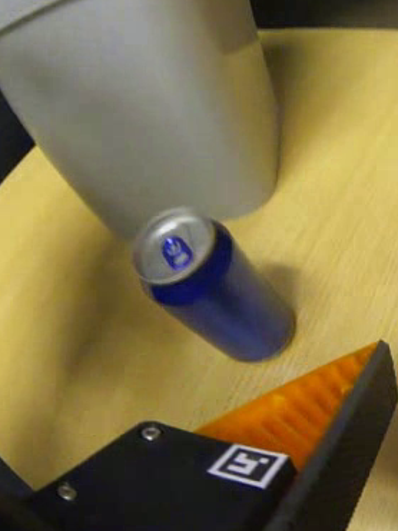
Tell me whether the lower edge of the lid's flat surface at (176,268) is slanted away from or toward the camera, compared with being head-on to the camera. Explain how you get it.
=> Normal (right, down, forward): [-0.46, -0.48, -0.75]
Result: Toward the camera.
